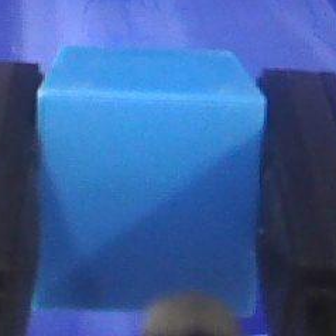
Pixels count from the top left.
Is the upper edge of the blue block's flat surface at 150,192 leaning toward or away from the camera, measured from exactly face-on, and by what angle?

Toward the camera by 31°.

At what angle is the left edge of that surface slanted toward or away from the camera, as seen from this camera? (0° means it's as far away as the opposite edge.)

Toward the camera by 2°.

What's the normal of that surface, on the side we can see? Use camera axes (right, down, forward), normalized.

x=0.06, y=0.49, z=-0.87

